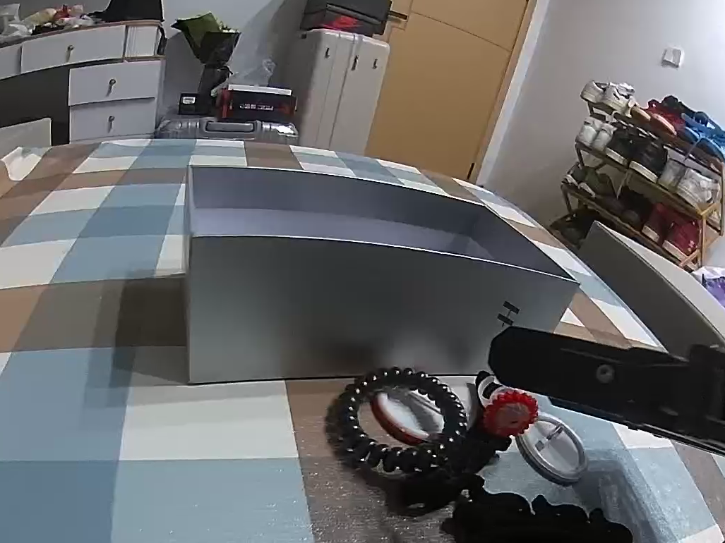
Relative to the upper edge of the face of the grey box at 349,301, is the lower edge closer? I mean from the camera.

no

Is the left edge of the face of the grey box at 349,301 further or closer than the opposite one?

closer

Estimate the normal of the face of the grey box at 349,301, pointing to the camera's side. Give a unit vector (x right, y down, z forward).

[0.32, 0.47, -0.82]

